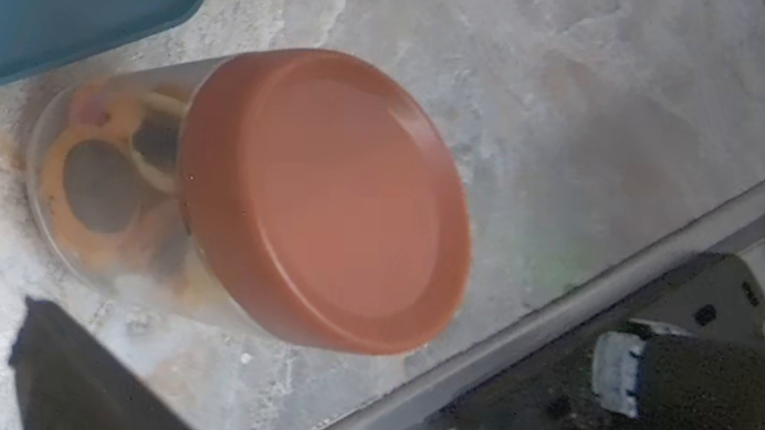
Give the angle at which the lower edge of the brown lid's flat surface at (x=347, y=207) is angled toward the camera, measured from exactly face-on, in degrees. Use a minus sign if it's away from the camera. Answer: 0
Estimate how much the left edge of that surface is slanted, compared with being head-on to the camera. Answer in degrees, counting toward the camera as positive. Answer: 51
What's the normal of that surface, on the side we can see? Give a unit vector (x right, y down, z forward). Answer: [0.80, 0.00, -0.61]
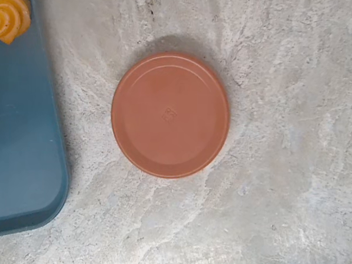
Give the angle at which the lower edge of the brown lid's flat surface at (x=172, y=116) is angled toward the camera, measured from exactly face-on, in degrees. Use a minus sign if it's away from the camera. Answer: -6
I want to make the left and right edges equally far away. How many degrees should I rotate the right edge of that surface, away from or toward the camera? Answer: Turn it away from the camera by 3 deg
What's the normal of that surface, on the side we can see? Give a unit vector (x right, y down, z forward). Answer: [-0.05, 0.14, -0.99]
